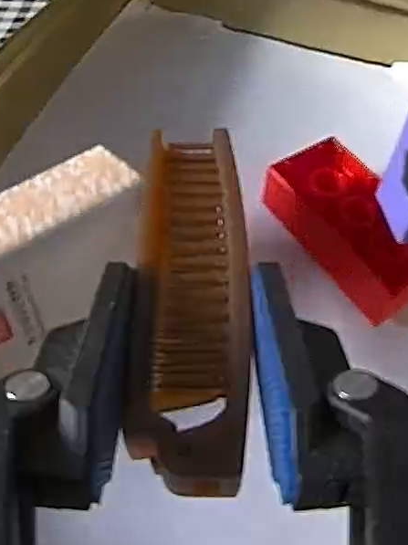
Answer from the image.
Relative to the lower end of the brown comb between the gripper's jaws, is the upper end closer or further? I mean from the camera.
further
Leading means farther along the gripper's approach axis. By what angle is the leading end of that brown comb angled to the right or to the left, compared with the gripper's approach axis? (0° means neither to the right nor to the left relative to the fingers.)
1 deg to the right
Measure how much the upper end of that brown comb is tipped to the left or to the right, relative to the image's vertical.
1 deg to the right
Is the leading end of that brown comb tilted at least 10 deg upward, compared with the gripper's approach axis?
yes
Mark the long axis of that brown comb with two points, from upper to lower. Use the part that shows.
(x=193, y=129) and (x=185, y=495)
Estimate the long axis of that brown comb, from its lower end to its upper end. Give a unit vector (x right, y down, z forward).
(0.00, -0.83, 0.56)
